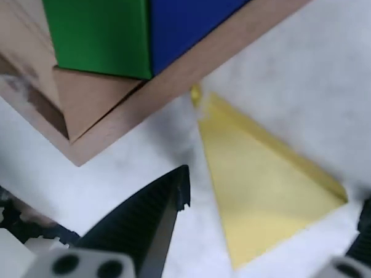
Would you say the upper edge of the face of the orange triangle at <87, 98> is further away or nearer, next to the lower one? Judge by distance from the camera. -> nearer
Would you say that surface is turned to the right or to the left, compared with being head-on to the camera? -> to the left
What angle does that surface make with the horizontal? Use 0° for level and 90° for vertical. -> 2 degrees
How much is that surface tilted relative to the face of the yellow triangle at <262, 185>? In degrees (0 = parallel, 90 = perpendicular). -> 1 degree
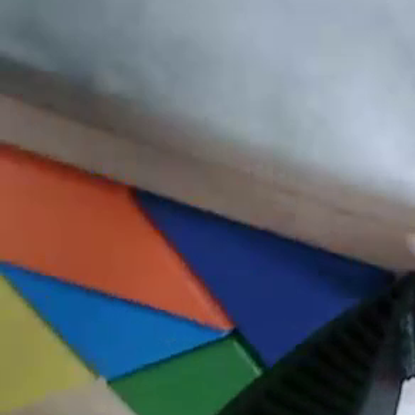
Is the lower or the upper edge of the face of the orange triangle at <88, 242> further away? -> the lower edge
